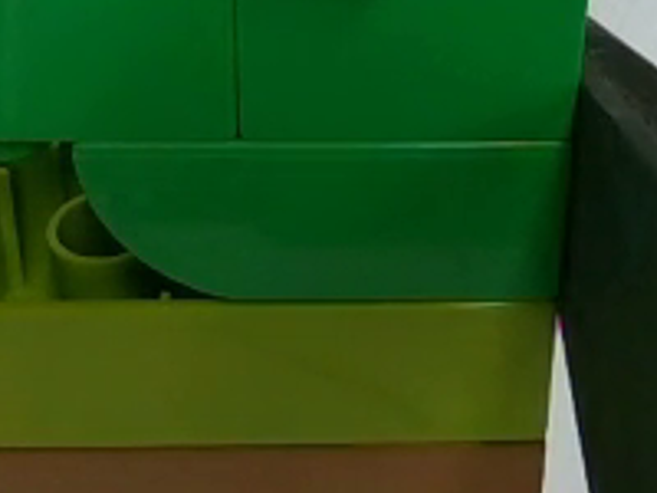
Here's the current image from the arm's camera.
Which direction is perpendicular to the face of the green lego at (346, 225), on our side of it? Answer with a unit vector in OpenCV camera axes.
(0.02, 0.61, -0.79)

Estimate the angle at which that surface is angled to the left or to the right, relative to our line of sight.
2° to the right

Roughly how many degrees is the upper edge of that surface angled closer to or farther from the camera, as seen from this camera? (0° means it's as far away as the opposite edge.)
37° closer to the camera

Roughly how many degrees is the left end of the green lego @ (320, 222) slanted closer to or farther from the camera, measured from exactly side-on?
2° closer to the camera

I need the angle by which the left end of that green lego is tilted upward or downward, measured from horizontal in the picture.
2° upward

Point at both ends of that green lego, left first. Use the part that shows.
(72, 213) and (570, 231)

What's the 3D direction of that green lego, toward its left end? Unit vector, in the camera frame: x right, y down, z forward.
(-1.00, -0.03, -0.05)

